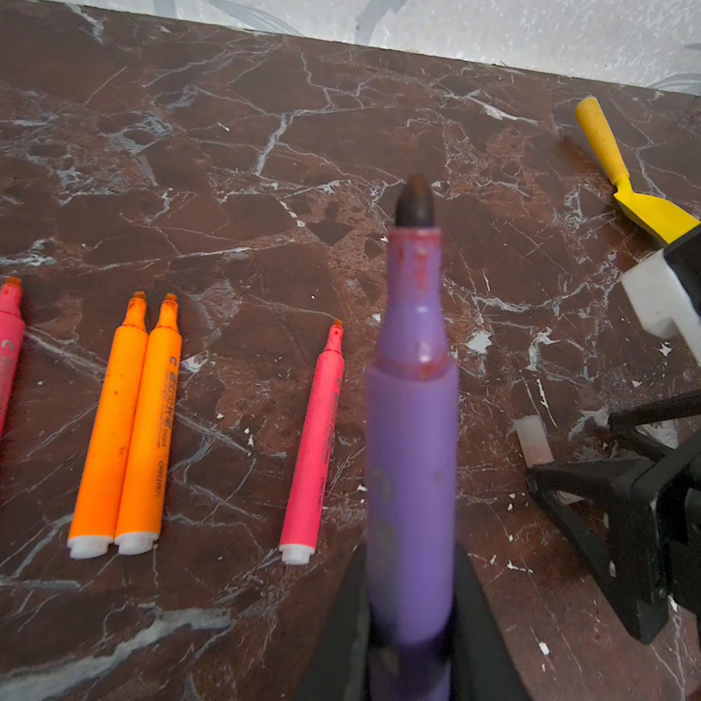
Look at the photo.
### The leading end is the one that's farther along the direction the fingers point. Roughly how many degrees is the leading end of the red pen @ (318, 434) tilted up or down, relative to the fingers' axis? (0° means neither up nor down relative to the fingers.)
28 degrees up

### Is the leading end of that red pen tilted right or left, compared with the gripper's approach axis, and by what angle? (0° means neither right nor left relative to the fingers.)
4 degrees right

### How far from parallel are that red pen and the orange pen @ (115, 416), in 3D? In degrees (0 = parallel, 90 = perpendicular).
13 degrees

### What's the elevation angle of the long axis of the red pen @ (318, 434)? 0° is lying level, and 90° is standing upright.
0 degrees

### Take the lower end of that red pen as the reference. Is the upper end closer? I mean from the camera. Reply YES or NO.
NO

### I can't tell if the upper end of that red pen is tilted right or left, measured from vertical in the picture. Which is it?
right

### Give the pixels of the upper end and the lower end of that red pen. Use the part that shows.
(338, 320) and (295, 564)

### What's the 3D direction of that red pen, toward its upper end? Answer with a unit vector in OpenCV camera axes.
x=0.13, y=-0.83, z=0.54

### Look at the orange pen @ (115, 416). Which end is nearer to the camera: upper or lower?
the lower end

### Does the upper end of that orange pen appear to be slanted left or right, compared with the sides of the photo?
right

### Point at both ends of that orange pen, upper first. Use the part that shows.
(140, 291) and (86, 558)

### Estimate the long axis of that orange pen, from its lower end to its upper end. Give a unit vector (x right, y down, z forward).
x=-0.10, y=-0.85, z=0.51

